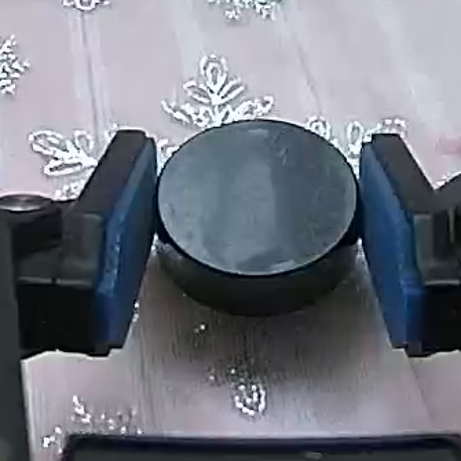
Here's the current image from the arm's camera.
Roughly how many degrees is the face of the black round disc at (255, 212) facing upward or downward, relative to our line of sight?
up by 32 degrees
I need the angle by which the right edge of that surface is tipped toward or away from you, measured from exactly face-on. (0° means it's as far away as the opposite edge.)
away by 3 degrees
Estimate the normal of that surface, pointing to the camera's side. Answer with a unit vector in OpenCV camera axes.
x=0.03, y=-0.51, z=-0.86
